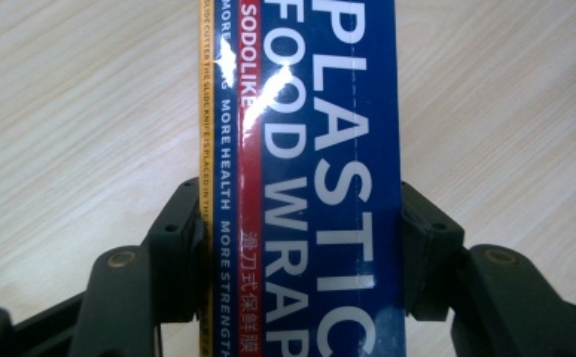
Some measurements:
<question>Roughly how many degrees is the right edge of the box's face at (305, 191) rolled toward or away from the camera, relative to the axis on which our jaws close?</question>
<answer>away from the camera by 6°</answer>
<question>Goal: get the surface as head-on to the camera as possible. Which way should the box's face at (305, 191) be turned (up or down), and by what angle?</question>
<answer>turn it down by 2°</answer>
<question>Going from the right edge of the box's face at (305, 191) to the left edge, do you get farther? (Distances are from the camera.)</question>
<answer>no</answer>
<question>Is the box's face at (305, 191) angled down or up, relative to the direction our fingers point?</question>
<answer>up</answer>
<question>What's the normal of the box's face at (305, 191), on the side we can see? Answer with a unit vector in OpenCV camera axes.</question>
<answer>(0.19, -0.07, -0.98)</answer>
